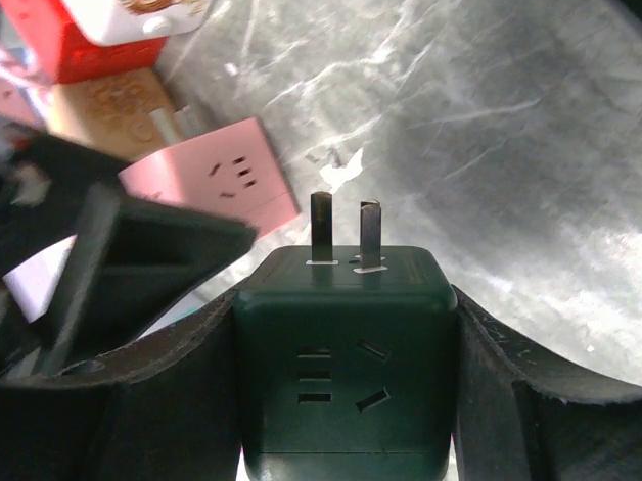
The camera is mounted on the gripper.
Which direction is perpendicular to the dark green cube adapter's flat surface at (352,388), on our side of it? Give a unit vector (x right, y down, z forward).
x=-0.09, y=0.20, z=-0.98
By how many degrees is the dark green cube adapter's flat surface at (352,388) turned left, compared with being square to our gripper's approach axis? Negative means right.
-2
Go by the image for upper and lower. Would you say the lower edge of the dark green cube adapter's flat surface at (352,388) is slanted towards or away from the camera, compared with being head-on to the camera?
away
